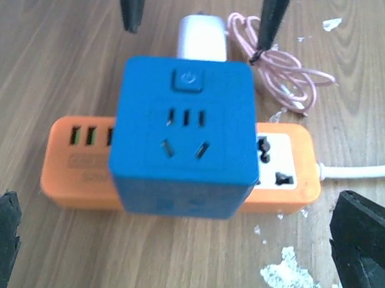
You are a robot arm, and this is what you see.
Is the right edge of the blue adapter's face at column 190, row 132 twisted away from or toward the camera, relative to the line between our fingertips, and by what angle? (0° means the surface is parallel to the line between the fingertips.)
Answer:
away from the camera by 2 degrees
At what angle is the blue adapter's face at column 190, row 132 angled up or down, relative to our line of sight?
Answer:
up by 25 degrees
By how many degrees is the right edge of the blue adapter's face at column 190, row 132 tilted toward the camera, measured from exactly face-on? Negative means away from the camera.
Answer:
-4
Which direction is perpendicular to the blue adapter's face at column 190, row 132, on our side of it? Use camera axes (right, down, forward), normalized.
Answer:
x=0.07, y=-0.39, z=-0.92
